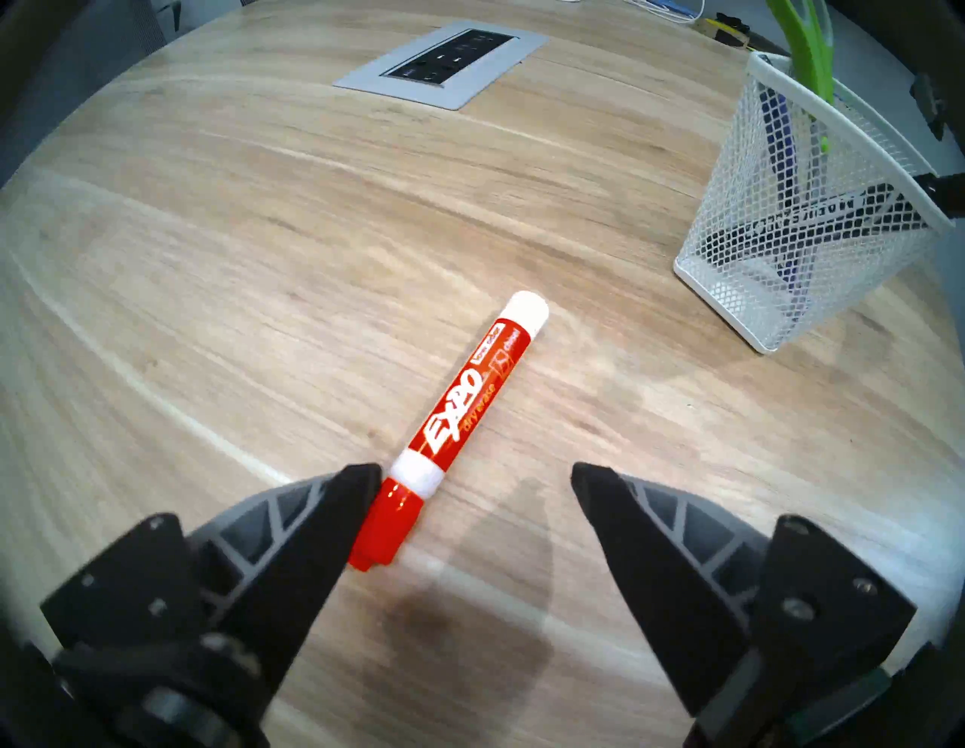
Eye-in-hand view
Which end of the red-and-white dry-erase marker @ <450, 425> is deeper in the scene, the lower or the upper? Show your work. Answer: Ends: lower <356, 568>; upper <536, 294>
Axis, upper to lower (right, down, forward): (-0.51, 0.78, -0.37)
Result: Upper
